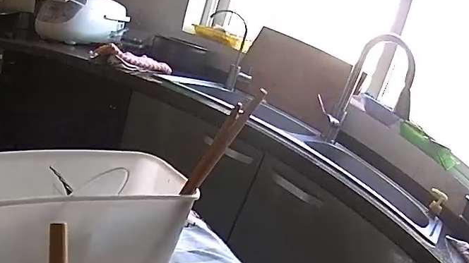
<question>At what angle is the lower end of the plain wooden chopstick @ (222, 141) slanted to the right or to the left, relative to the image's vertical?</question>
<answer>36 degrees left.</answer>
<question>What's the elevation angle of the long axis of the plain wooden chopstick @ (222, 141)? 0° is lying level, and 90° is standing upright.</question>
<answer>75 degrees.</answer>
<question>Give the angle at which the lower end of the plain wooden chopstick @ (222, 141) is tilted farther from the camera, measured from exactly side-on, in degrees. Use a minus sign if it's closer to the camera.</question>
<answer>10</answer>
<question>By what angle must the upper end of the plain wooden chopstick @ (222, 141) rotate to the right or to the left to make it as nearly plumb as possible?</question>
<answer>Turn it 14 degrees left.</answer>
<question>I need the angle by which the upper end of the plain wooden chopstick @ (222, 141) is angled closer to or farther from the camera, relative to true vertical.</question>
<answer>4 degrees farther.</answer>
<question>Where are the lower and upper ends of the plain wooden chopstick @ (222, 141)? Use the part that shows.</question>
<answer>(183, 196) and (261, 87)</answer>
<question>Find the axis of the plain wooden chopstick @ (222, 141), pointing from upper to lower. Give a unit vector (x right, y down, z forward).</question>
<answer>[-0.58, 0.80, 0.14]</answer>
